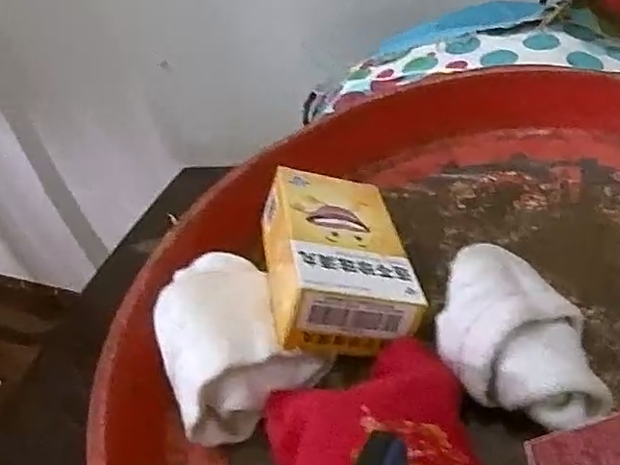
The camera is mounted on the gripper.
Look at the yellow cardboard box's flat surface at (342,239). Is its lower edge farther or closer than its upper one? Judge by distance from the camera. Closer.
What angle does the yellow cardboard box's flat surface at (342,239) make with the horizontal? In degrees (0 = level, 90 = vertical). 37 degrees.
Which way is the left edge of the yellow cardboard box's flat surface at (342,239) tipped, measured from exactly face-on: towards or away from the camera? Towards.
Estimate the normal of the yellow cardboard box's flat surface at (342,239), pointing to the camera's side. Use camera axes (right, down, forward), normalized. [0.29, -0.80, -0.52]
